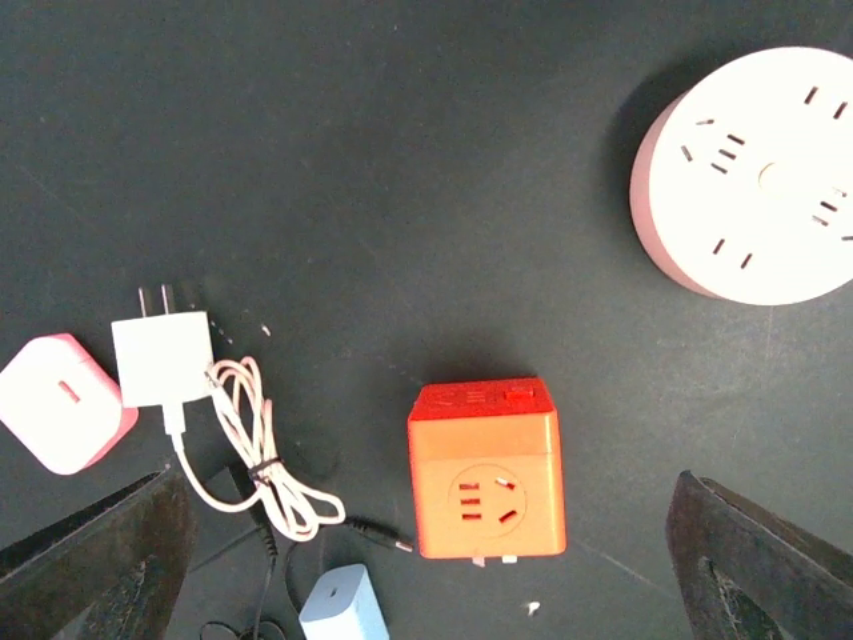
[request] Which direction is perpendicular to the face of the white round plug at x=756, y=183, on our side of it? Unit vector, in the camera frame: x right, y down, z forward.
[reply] [-0.11, 0.13, -0.99]
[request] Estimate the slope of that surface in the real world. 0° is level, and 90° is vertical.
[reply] 0°
